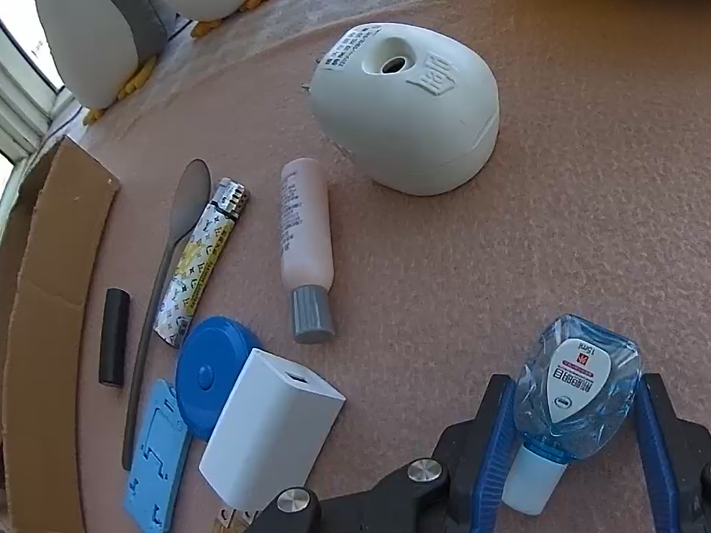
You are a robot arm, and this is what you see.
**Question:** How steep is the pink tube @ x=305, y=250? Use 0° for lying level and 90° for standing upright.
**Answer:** 6°

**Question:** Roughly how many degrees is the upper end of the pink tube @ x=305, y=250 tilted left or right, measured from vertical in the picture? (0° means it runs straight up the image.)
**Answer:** left by 3°

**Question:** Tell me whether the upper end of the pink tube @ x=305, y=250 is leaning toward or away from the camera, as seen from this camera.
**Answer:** away from the camera

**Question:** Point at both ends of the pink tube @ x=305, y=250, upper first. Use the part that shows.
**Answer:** x=303, y=157 and x=314, y=342

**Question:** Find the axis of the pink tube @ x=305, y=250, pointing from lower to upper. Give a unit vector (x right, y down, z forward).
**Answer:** [-0.12, -0.92, 0.37]

